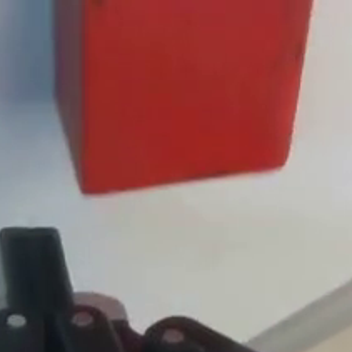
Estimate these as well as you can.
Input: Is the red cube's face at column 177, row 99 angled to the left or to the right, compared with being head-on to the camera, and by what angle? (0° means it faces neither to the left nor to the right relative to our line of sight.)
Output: To the right by 7 degrees
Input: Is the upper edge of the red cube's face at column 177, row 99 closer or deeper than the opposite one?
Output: Closer
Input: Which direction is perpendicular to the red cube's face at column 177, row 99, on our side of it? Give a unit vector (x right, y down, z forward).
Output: [0.10, 0.57, -0.81]
